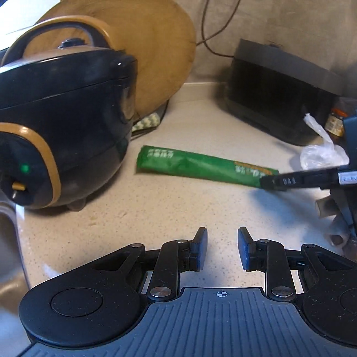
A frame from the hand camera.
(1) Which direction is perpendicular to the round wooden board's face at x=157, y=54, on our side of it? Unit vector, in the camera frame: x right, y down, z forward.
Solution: [0.43, 0.30, -0.85]
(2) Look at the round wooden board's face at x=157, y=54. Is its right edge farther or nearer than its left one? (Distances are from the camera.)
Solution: Farther.
